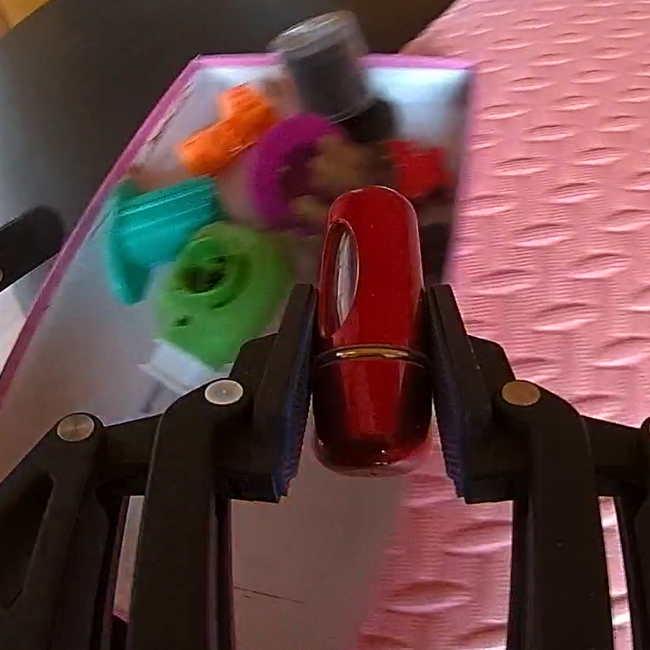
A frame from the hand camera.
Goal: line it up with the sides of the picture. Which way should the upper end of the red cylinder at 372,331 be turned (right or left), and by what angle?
turn it 1 deg left
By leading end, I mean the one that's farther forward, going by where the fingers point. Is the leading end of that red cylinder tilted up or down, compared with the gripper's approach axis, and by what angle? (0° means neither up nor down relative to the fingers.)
40 deg up
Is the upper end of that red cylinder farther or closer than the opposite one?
farther
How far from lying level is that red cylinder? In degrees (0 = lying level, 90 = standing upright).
6 deg
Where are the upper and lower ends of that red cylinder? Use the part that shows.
373,187 and 370,473
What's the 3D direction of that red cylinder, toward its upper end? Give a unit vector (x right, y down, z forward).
x=0.05, y=-0.96, z=0.28
